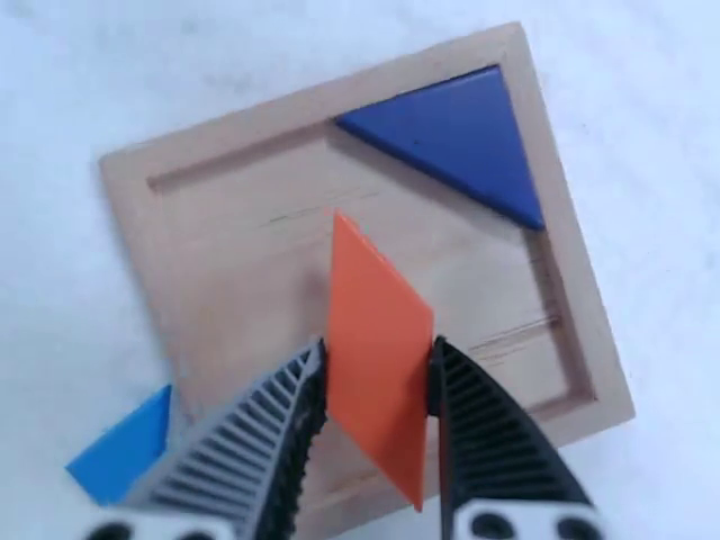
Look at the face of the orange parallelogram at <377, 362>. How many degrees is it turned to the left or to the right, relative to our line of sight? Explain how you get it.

Normal (right, down, forward): (-0.07, 0.10, -0.99)
Result: 2° to the left

